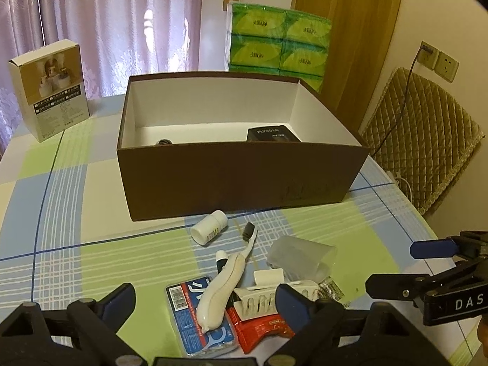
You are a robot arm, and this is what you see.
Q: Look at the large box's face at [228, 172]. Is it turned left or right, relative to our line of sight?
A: right
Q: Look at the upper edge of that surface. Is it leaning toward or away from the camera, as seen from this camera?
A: toward
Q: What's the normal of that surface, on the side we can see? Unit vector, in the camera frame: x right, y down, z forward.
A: [0.26, 0.69, -0.68]
